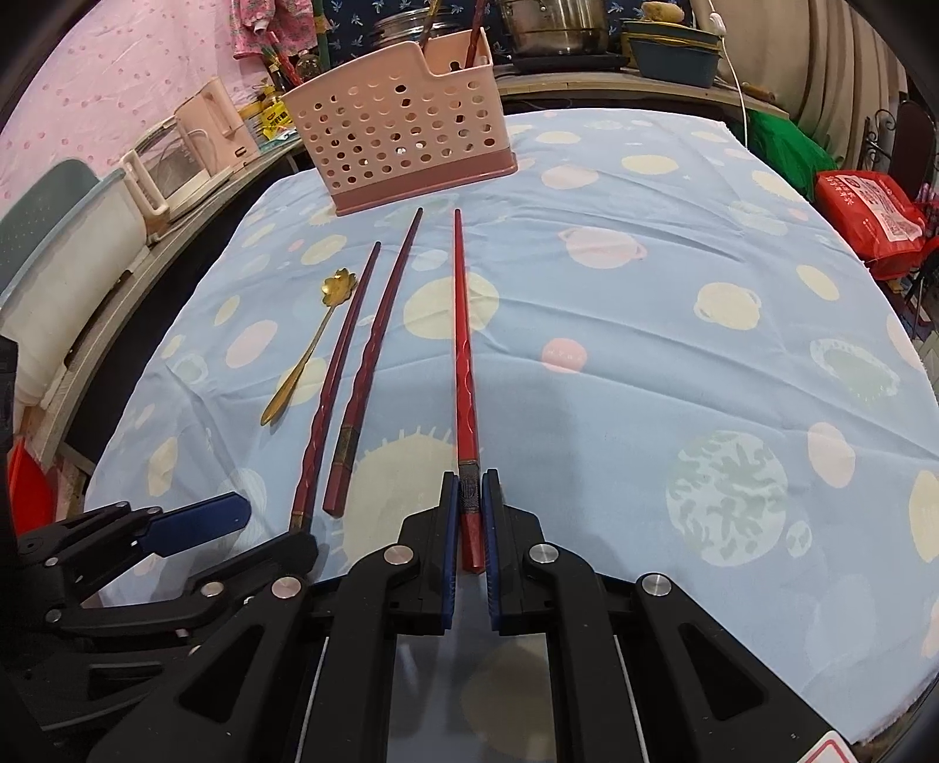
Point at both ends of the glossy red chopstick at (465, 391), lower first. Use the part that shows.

(473, 573) and (457, 209)

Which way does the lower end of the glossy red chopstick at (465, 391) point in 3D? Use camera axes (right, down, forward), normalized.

(0.04, 0.78, -0.62)

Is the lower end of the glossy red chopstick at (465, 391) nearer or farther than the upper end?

nearer

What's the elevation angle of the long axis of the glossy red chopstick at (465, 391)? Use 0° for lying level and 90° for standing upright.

1 degree

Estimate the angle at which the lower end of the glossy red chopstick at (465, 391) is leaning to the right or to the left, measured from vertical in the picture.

3 degrees right

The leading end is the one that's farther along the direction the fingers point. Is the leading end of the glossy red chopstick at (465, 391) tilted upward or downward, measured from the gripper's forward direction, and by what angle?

39 degrees up

